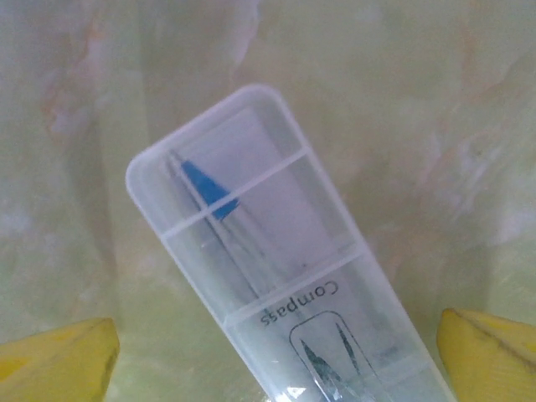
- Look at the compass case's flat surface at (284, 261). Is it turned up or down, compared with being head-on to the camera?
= down
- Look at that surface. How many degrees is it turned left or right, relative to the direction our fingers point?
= 1° left
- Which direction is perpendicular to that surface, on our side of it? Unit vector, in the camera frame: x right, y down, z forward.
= [-0.02, 0.16, -0.99]
